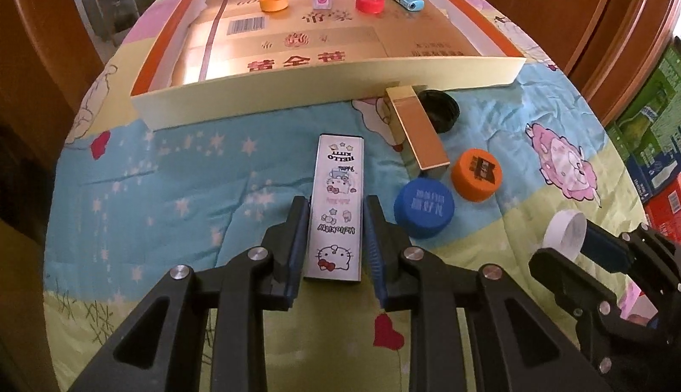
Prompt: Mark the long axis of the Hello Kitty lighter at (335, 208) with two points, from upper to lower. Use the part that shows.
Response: (338, 134) and (331, 281)

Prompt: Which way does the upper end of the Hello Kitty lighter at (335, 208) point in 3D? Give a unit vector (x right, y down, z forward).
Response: (0.04, -0.93, 0.36)

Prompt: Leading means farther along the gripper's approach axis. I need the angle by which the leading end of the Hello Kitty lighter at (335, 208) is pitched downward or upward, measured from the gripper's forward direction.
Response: Up by 40°.

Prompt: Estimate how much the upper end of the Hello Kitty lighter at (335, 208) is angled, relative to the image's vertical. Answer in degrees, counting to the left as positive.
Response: -3

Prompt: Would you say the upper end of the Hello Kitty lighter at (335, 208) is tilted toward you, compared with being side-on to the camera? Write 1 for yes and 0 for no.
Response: 0

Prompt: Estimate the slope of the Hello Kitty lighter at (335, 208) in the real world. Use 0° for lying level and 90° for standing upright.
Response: 2°.

